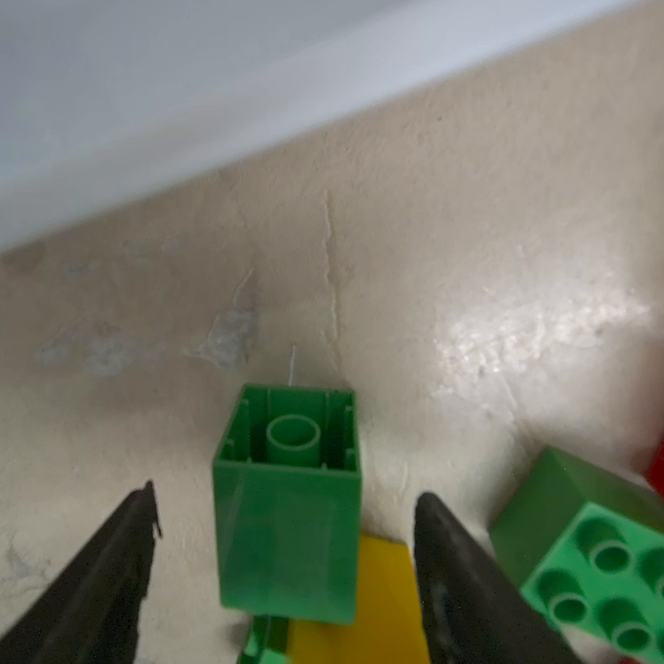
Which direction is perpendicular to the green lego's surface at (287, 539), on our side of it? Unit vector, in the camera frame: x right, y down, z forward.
[-0.02, 0.34, -0.94]
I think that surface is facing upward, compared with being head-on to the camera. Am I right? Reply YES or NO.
NO
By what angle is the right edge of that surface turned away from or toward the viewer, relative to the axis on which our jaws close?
toward by 8°
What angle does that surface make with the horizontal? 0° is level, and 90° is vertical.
3°
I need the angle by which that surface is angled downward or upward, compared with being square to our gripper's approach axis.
up by 13°
